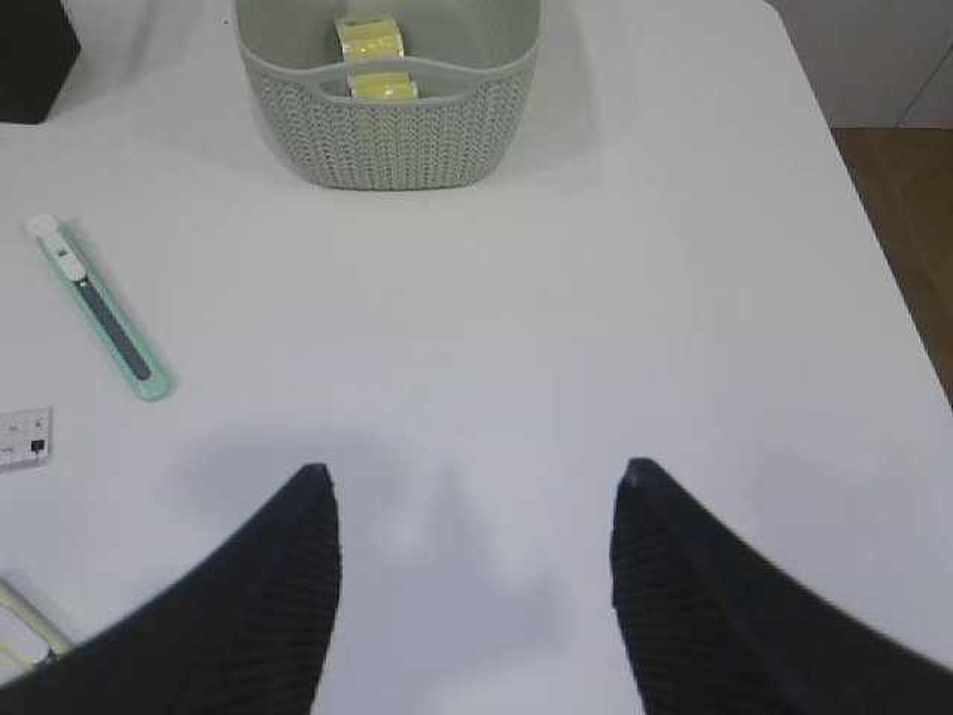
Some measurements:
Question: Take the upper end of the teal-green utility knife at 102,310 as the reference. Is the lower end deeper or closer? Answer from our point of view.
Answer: Closer.

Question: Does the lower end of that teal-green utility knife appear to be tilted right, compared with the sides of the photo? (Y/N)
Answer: Y

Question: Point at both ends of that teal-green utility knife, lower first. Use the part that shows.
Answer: 161,397 and 38,215

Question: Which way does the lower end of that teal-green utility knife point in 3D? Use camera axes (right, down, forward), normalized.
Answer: (0.63, 0.71, -0.30)

